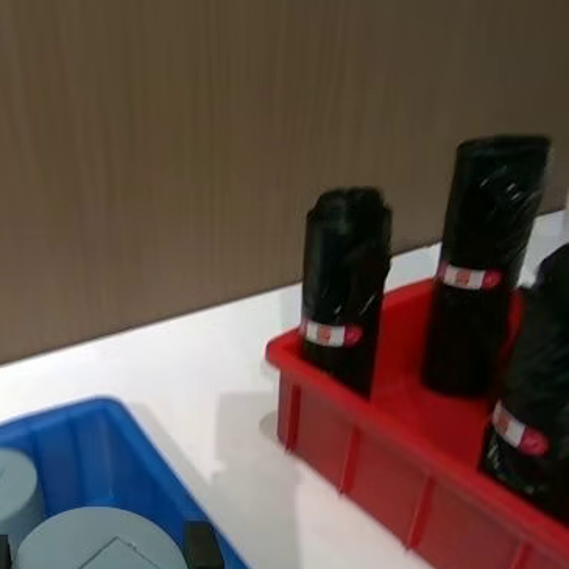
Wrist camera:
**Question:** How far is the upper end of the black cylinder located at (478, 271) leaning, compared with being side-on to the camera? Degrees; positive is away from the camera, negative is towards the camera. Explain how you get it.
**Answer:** Ends: upper (510, 136); lower (449, 395)
Axis, lower to upper (right, down, forward): (0.03, -0.89, -0.46)
Result: -26

